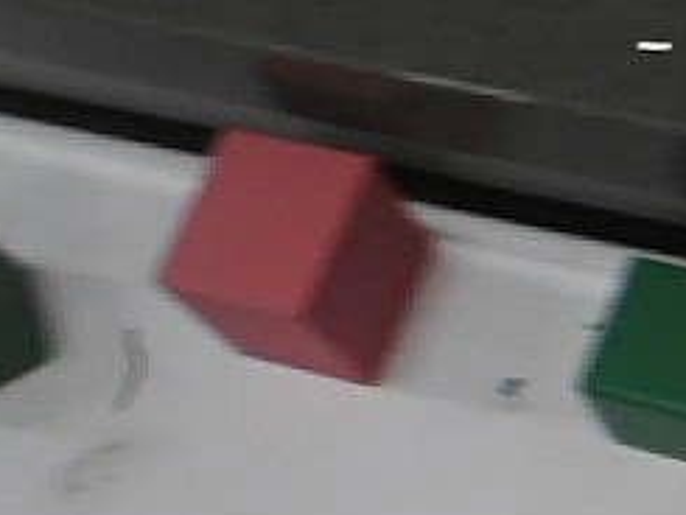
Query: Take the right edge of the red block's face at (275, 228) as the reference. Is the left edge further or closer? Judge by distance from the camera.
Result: further
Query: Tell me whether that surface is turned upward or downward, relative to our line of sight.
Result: up
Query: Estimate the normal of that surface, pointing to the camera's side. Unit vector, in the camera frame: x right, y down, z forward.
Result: [-0.41, -0.44, -0.80]
